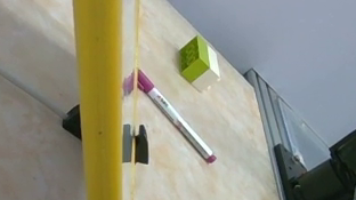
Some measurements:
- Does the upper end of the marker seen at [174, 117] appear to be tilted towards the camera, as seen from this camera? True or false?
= True
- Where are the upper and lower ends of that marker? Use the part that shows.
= [135, 73] and [213, 161]
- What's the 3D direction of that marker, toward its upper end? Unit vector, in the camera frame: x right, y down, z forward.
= x=-0.65, y=-0.74, z=-0.15
